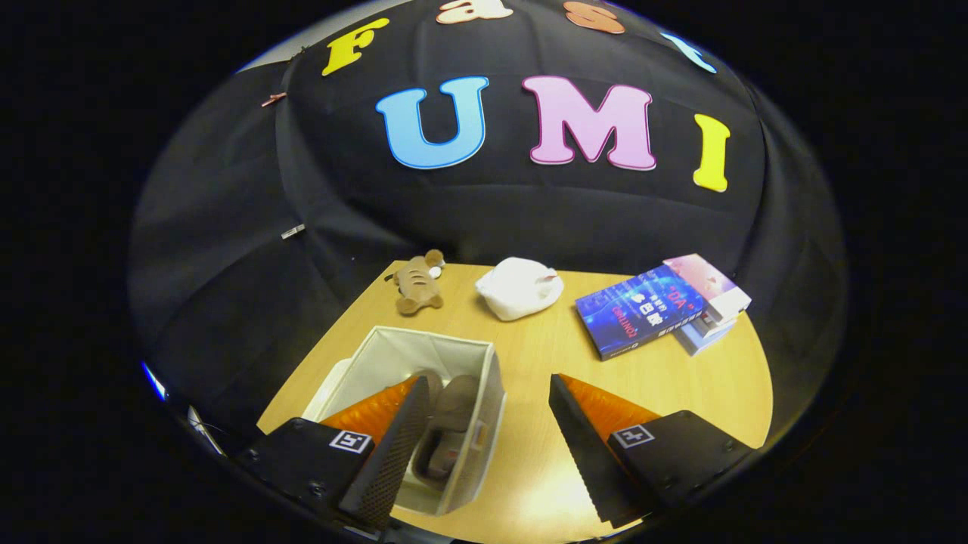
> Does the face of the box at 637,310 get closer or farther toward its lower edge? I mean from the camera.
closer
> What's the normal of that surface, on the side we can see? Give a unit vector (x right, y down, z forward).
[-0.39, -0.73, -0.55]
